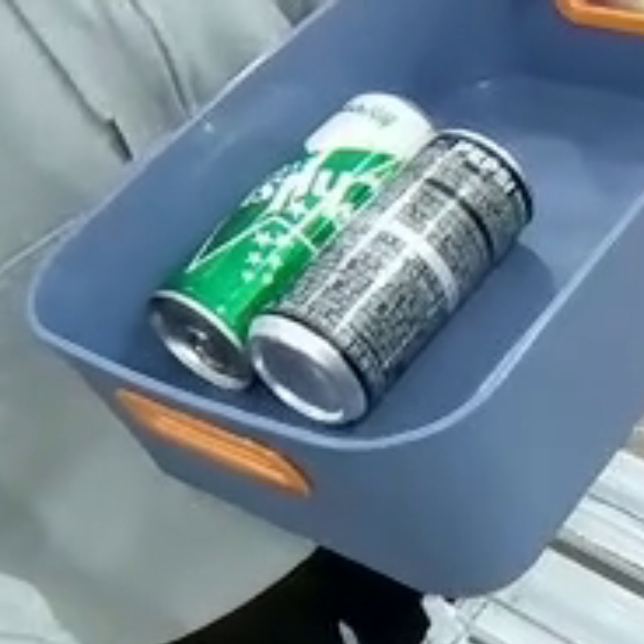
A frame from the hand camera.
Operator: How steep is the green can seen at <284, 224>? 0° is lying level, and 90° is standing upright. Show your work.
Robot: Ends: upper <406, 100>; lower <167, 353>
Axis, lower to upper (right, down, forward): [0.60, -0.71, 0.37]
Up: [-0.27, -0.66, -0.70]
Result: 3 deg
